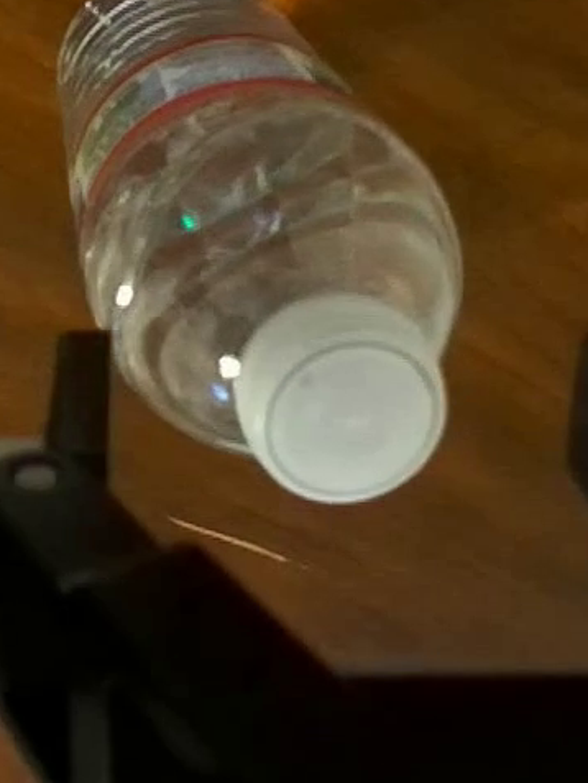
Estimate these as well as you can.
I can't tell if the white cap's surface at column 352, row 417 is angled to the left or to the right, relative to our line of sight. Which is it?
Right.

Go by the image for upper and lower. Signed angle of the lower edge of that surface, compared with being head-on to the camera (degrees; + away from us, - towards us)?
29

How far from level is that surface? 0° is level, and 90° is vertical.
5 deg.

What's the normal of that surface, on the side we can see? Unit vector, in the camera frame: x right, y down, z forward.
[0.27, 0.44, -0.86]

